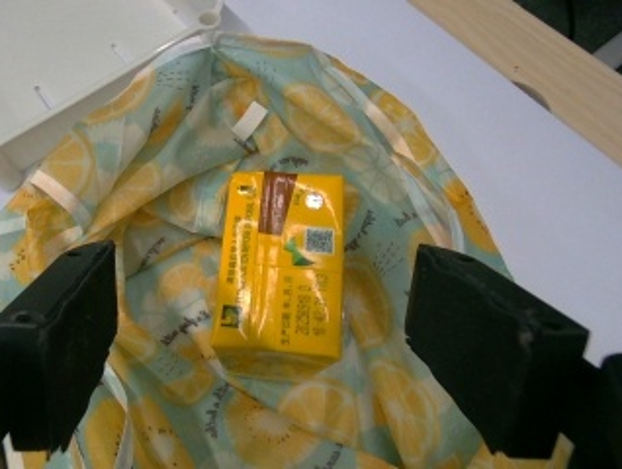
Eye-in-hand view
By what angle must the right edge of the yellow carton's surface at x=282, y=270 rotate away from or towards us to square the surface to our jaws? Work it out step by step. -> Normal (right, down, forward): [0.14, -0.39, -0.91]
Line between the fingertips: [0.98, 0.01, 0.21]
Result: Turn it 4 degrees away from us.
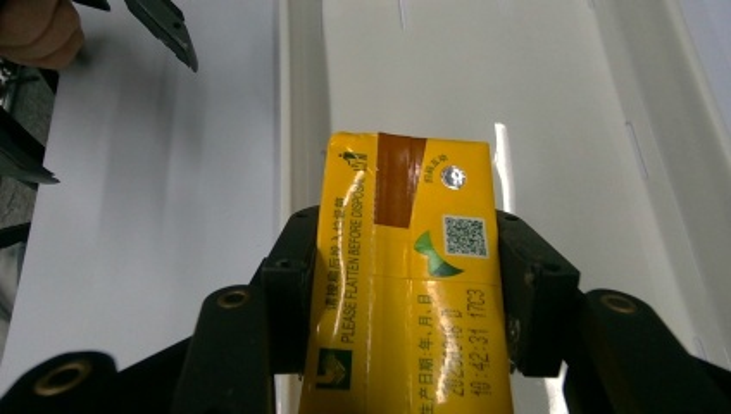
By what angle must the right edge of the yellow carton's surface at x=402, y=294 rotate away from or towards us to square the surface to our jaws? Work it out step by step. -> Normal (right, down, forward): [0.05, -0.36, -0.93]
Line between the fingertips: [1.00, 0.01, 0.01]
Result: Turn it 2 degrees towards us.
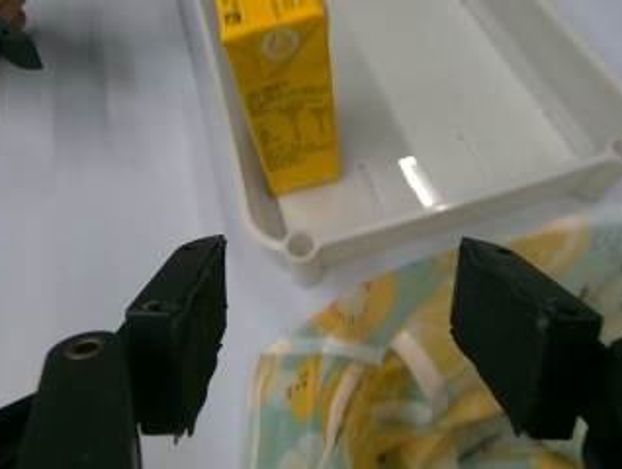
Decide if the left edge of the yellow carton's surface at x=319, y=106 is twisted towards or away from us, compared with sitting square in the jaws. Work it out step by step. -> Normal (right, down, forward): [0.22, 0.84, -0.50]
Line between the fingertips: [1.00, 0.01, 0.04]
Result: Towards.
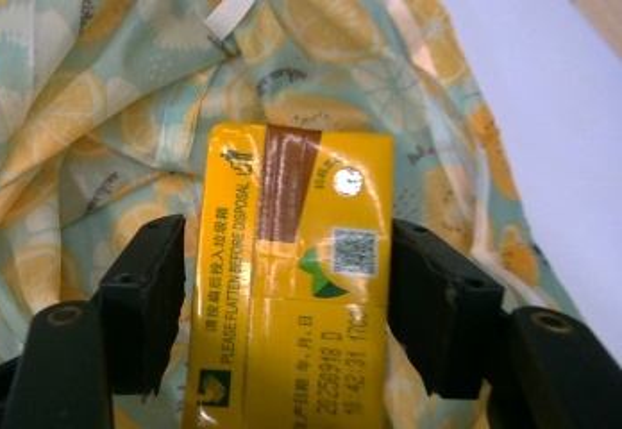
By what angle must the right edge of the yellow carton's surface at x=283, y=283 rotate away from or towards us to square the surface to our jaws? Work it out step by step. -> Normal (right, down, forward): [0.22, -0.15, -0.96]
Line between the fingertips: [0.98, 0.01, 0.18]
Result: Turn it 3 degrees towards us.
